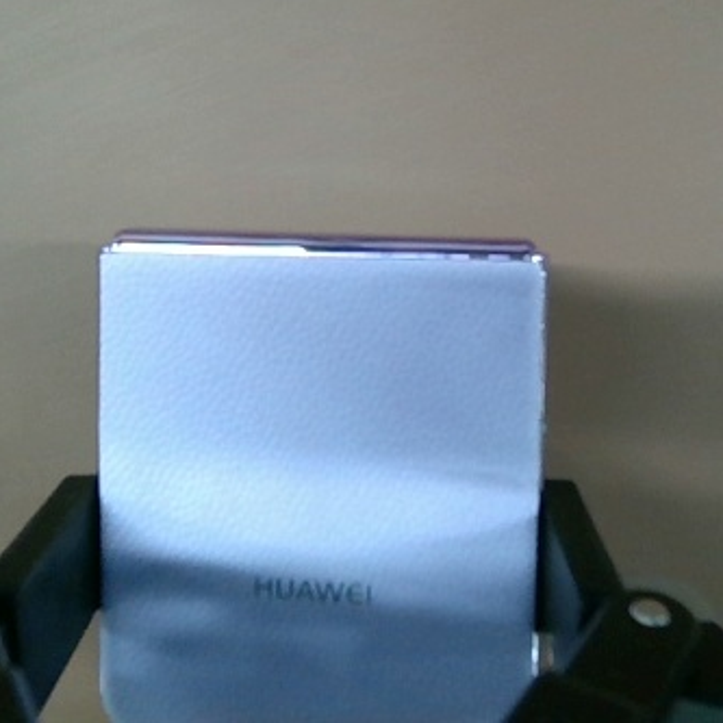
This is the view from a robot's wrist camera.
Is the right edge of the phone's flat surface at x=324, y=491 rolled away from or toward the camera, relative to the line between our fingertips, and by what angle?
Toward by 4°
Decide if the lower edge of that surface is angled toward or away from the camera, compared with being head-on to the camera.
Away
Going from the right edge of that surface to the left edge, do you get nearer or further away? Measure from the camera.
Further away
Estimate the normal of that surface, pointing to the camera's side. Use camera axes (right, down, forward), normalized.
[-0.10, 0.19, -0.98]
